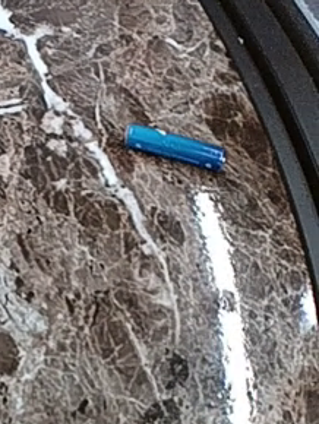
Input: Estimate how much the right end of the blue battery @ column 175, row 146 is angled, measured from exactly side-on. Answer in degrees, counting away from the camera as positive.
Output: -2
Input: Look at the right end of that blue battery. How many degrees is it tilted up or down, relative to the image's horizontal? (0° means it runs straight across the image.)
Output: down by 14°
